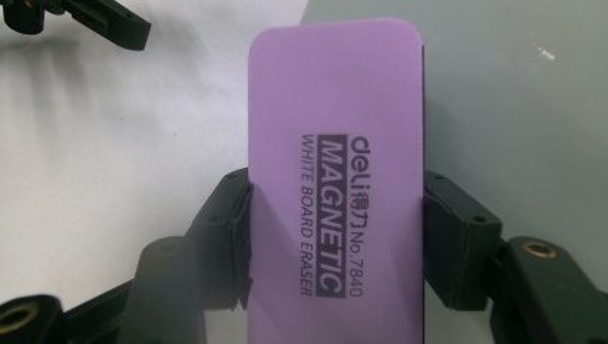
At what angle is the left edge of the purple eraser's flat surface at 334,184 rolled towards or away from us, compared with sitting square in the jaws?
away from us by 11 degrees

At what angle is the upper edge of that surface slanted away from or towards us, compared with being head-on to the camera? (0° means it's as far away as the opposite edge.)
towards us by 4 degrees

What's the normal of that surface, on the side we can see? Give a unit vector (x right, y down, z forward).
(-0.19, 0.02, -0.98)

